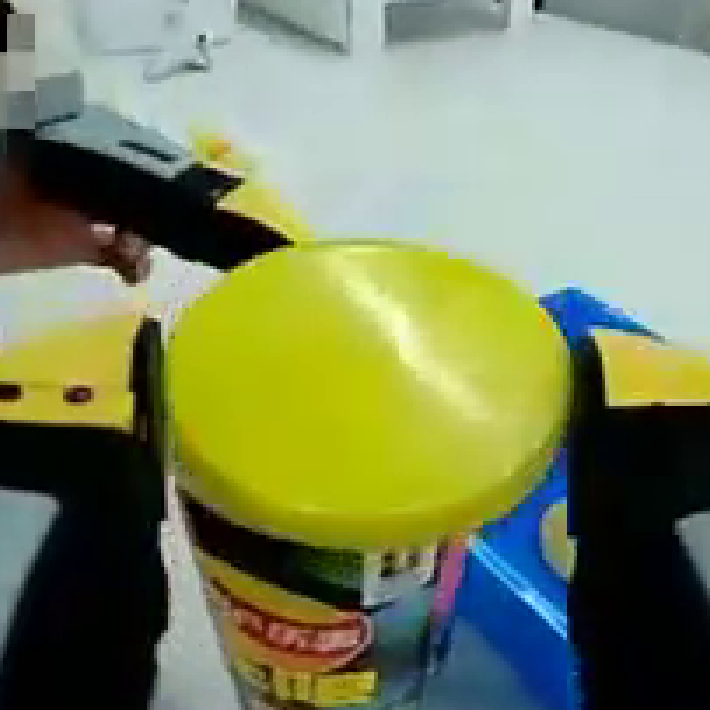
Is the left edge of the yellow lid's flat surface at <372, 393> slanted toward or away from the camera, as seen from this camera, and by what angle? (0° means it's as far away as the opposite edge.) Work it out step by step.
Normal (right, down, forward): [0.05, -0.69, -0.72]
Result: toward the camera by 4°
